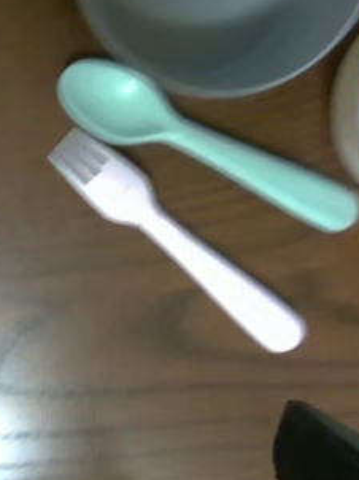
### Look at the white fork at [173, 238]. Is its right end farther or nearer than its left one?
Farther.

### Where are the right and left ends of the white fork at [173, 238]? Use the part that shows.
[295, 346] and [61, 141]

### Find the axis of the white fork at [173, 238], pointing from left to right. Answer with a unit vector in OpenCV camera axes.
[0.71, 0.64, 0.30]

